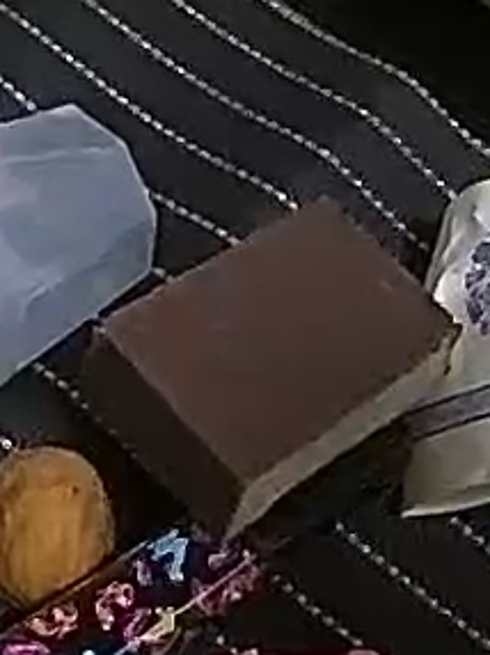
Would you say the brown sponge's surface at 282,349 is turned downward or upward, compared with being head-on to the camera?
Up
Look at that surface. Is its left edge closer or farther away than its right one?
Closer
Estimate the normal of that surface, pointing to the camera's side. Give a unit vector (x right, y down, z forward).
x=0.25, y=-0.57, z=-0.78
